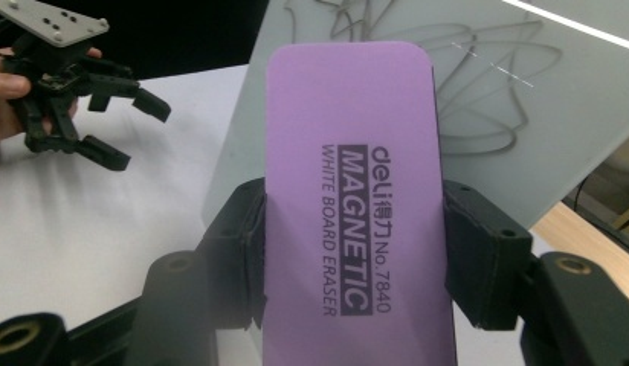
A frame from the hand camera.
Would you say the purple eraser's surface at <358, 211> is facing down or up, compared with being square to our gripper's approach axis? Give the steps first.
Normal (right, down, forward): [-0.09, -0.09, -0.99]
Fingers: [0.02, -0.31, 0.95]
Result: Up.
